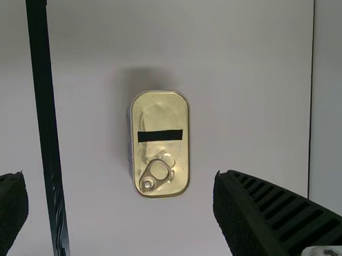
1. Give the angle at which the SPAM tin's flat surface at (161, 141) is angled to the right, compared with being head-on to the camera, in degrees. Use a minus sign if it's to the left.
14
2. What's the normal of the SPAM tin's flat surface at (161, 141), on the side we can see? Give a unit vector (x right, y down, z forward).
x=0.27, y=0.00, z=-0.96
